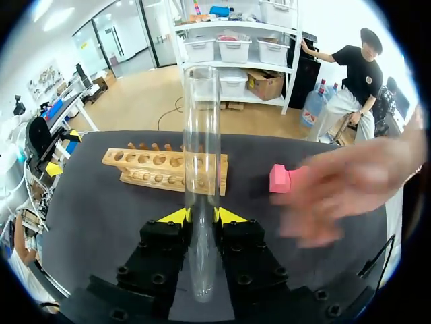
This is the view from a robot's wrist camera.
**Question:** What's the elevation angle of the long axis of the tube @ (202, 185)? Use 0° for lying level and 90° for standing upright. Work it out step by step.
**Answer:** Ends: upper (202, 65); lower (204, 302)
Axis, lower to upper (right, down, forward): (-0.01, -1.00, 0.03)
Up: (-0.04, -0.53, -0.85)
Result: 30 degrees.

